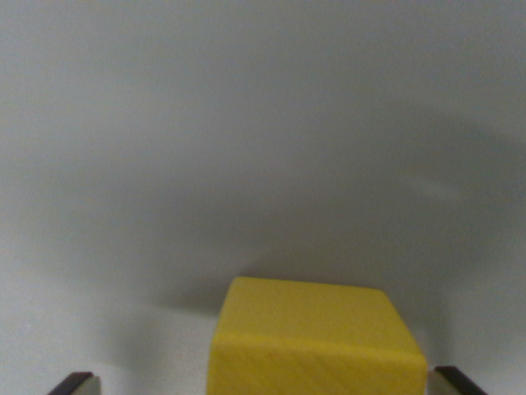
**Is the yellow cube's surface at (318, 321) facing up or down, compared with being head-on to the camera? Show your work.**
Normal (right, down, forward): x=0.09, y=-0.98, z=-0.15
Result: up

